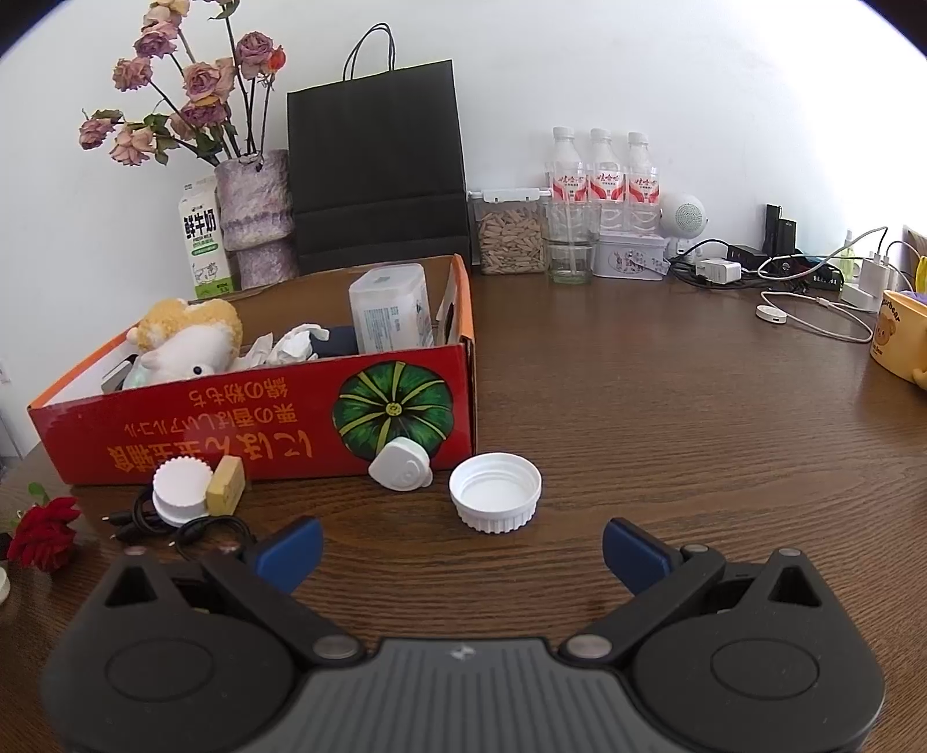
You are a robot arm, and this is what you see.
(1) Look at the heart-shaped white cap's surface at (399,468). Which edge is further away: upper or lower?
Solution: lower
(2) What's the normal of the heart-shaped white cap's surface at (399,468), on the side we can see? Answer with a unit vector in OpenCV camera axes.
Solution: [-0.02, 0.38, -0.92]
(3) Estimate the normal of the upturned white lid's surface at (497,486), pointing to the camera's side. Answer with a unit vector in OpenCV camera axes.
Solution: [-0.06, -0.80, -0.60]
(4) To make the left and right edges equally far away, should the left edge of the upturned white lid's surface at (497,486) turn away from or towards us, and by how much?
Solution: 0 degrees
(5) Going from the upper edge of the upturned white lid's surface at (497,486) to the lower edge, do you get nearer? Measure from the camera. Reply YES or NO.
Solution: YES
